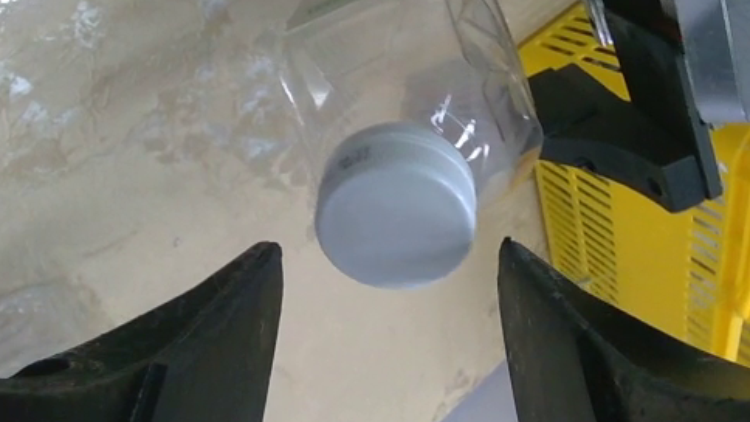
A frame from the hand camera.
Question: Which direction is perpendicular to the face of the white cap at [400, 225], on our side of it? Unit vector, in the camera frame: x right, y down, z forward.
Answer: x=-0.02, y=0.53, z=-0.85

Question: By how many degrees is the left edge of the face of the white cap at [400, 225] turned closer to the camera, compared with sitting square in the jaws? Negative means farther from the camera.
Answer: 1

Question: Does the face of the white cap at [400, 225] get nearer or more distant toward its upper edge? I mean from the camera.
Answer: nearer

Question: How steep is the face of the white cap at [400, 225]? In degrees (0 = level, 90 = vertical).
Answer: 35°

